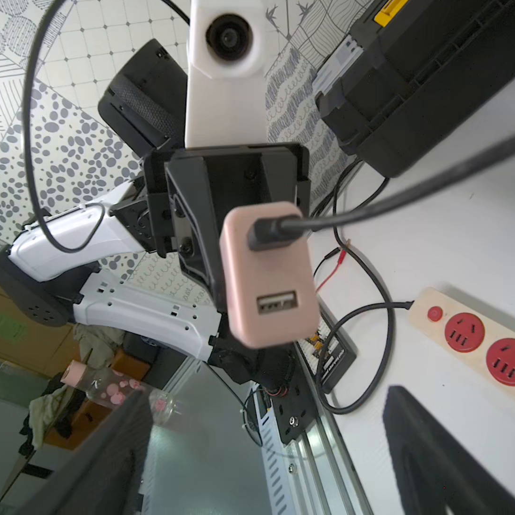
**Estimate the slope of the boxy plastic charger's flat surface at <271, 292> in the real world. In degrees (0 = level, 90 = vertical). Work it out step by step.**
Normal (right, down, forward): x=0.18, y=0.01, z=-0.98
Up: x=-0.78, y=-0.49, z=-0.39
Result: 76 degrees

